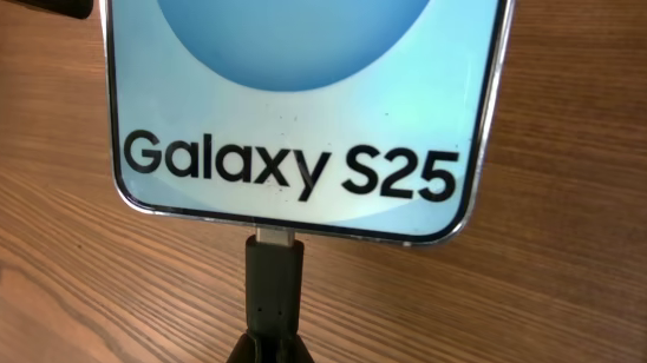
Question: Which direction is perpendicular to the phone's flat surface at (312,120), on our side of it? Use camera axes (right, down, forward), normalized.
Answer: (-0.08, 0.17, -0.98)

